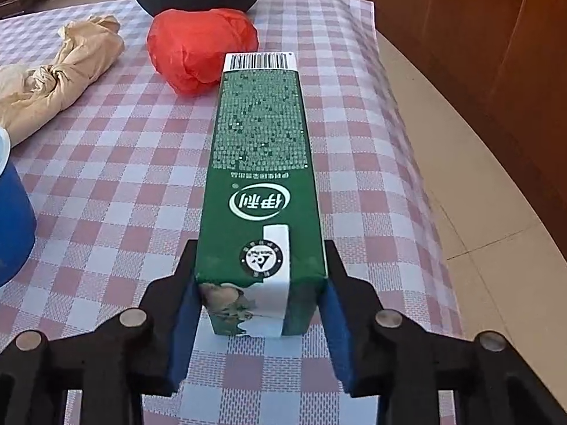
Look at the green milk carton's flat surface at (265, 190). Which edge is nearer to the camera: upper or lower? Lower.
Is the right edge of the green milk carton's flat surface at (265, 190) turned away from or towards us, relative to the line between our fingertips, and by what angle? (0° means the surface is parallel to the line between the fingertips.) Towards by 2 deg.
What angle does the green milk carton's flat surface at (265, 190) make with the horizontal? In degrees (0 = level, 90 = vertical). 2 deg.
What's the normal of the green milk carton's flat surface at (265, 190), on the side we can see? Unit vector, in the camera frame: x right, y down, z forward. (0.01, -0.60, -0.80)
